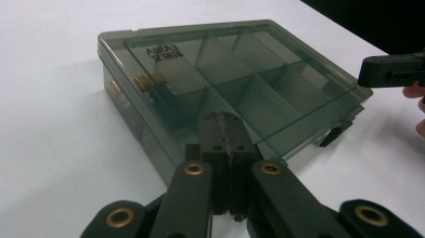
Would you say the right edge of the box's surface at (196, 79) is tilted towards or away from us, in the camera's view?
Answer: away
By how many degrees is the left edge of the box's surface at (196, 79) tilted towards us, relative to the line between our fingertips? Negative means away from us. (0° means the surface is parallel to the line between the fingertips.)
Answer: 17
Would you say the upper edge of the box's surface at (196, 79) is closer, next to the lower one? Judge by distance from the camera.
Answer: no
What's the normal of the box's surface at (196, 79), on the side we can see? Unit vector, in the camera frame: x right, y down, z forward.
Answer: (0.35, -0.65, -0.68)
